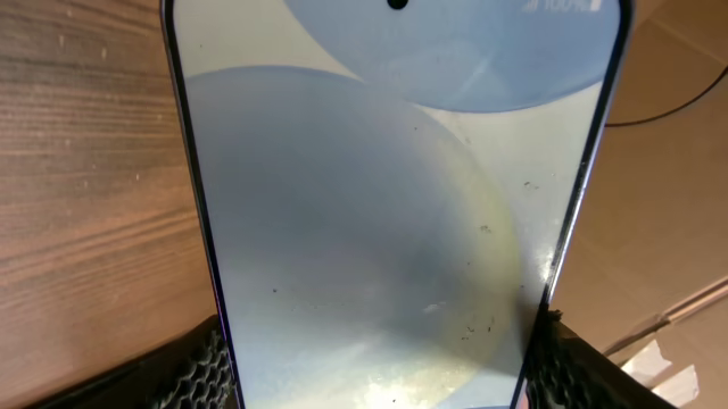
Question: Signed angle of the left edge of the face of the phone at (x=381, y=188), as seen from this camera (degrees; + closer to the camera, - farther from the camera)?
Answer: 3

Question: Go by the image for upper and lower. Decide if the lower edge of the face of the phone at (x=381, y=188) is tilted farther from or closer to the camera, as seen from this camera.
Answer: Farther

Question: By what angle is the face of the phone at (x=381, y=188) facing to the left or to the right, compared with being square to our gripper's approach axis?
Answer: 0°

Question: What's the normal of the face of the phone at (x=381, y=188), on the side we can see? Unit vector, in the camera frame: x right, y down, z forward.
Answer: [0.00, 0.41, -0.91]

